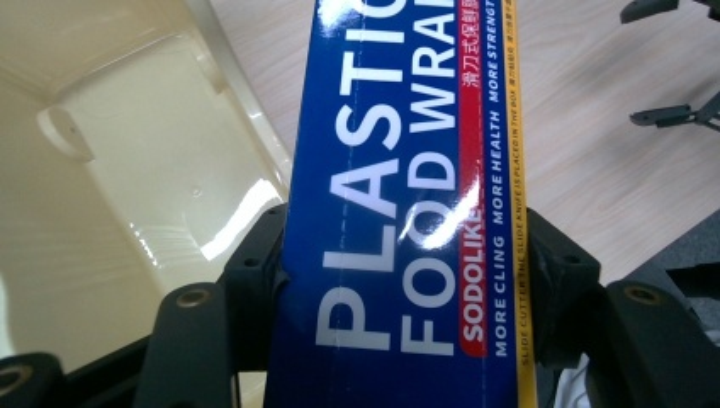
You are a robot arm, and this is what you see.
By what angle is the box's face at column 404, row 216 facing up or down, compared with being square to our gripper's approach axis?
Up by 33°.
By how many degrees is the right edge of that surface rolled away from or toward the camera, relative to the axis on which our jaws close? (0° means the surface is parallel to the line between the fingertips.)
Toward by 1°.
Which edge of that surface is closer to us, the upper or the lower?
Lower.
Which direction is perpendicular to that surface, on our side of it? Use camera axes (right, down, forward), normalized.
(-0.01, -0.27, -0.96)
